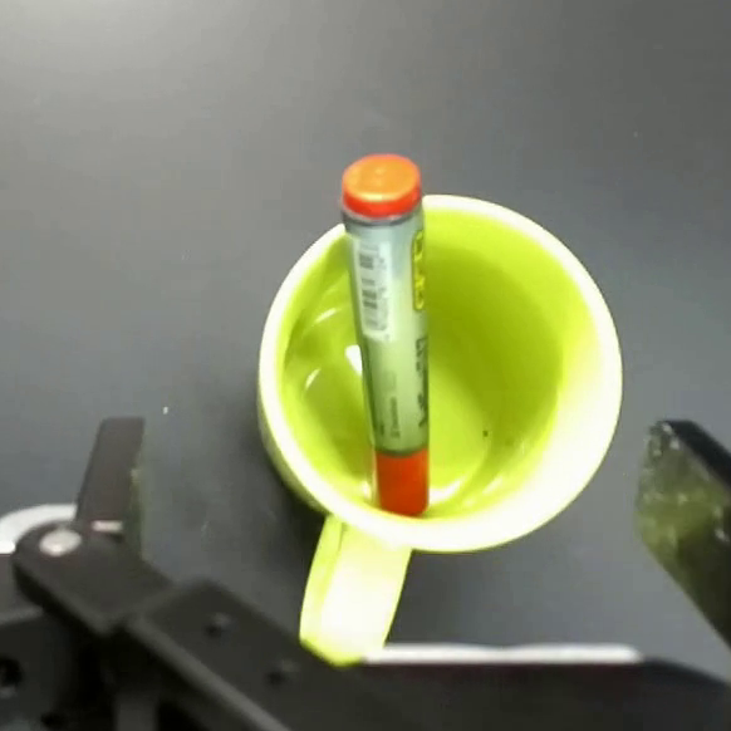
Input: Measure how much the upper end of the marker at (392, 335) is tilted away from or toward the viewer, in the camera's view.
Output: toward the viewer by 48 degrees
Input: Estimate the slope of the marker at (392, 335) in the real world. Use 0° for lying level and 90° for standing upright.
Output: 53 degrees
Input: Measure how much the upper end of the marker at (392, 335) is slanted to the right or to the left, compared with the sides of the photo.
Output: to the left by 5 degrees
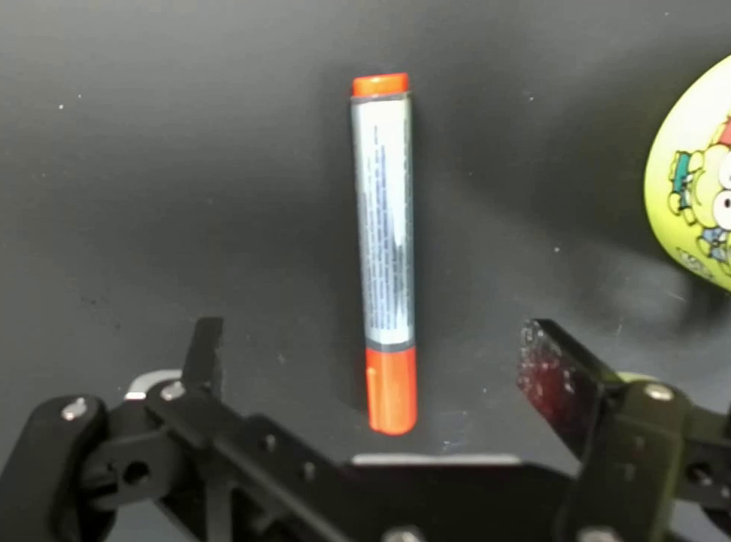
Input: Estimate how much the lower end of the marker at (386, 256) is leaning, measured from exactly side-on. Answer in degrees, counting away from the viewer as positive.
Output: 19
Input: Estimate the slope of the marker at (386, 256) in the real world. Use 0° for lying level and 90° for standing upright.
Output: 0 degrees
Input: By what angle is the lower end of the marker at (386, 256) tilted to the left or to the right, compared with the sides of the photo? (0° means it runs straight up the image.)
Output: to the right by 3 degrees
